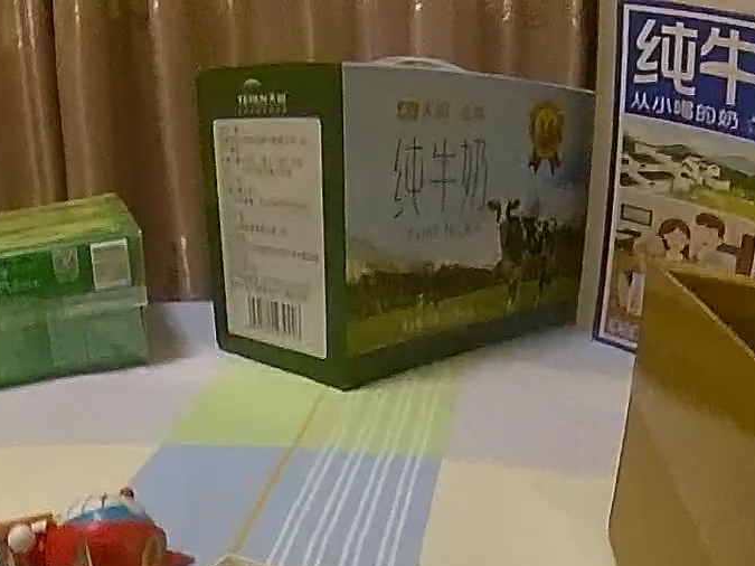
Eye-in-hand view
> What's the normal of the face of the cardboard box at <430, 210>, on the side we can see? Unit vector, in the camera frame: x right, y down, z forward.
[0.74, 0.16, -0.66]
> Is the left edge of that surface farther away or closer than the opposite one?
closer
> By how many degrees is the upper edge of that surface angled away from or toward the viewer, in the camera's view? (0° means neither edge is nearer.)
toward by 11°
